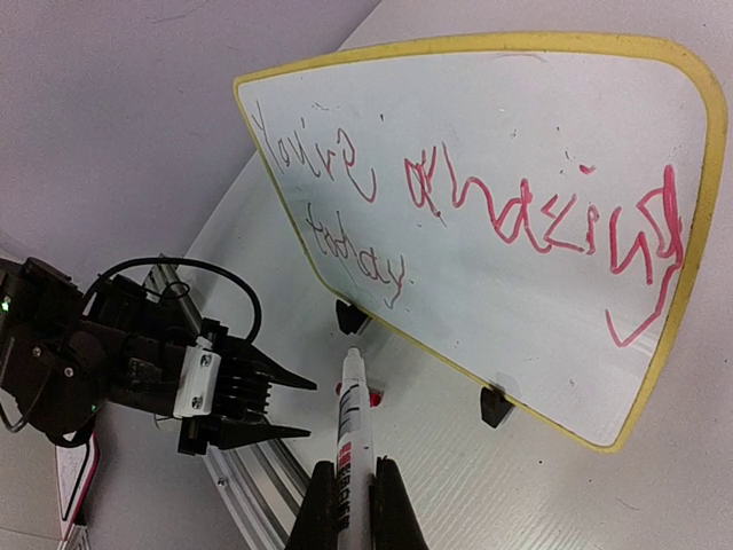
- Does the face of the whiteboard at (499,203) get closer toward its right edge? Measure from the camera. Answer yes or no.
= yes
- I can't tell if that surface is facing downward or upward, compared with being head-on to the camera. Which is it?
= downward
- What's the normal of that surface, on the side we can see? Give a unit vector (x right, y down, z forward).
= [-0.72, 0.58, -0.38]
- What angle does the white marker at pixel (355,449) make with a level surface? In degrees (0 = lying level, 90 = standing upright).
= 35 deg
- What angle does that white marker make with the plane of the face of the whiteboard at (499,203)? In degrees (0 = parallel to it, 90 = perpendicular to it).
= 29 deg
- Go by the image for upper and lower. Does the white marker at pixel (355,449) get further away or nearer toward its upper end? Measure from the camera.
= further away
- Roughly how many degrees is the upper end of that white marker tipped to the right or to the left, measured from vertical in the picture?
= 0 deg
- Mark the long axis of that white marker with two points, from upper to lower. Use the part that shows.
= (355,348) and (355,549)
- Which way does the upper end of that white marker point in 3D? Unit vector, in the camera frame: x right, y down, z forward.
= [-0.02, -0.24, 0.97]
